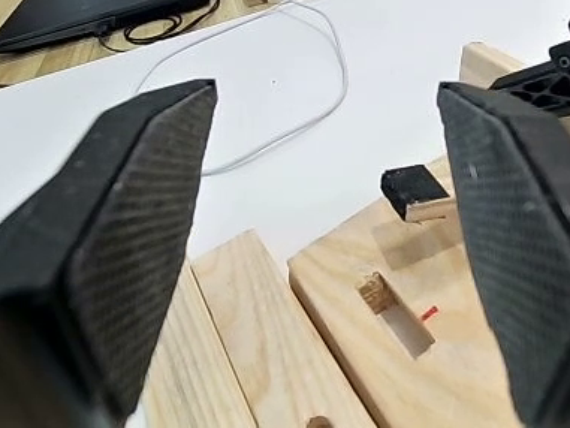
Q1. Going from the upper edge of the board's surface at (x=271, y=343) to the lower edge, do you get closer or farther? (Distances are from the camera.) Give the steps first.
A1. Normal (right, down, forward): [-0.26, -0.59, -0.76]
Result: Closer

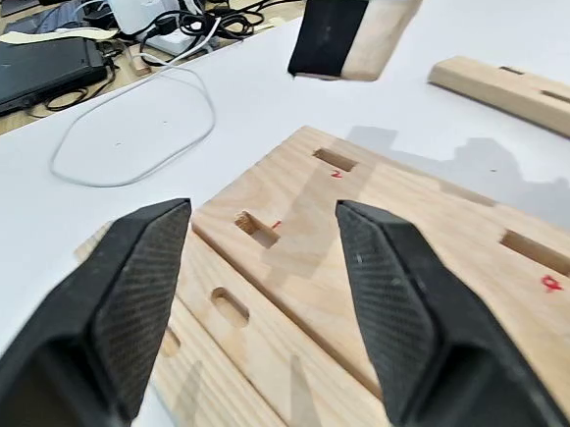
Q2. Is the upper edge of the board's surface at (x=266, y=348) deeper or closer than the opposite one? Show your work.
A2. Normal (right, down, forward): [-0.11, -0.58, -0.80]
Result: Deeper

